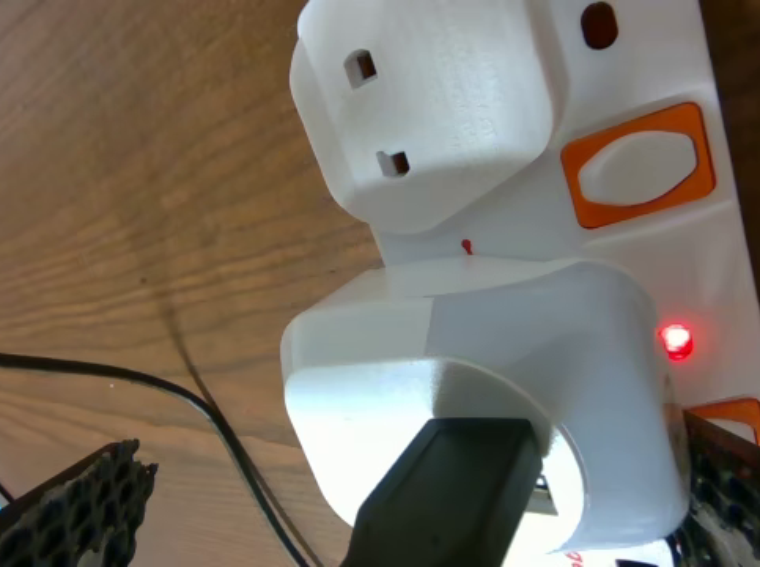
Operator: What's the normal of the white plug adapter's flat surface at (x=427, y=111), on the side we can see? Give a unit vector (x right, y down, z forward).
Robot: [-0.52, 0.38, -0.77]
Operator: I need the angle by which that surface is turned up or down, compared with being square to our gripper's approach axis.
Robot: down by 2 deg
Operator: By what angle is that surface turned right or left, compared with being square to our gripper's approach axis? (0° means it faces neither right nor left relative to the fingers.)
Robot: left by 31 deg
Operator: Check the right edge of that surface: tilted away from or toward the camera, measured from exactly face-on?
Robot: toward
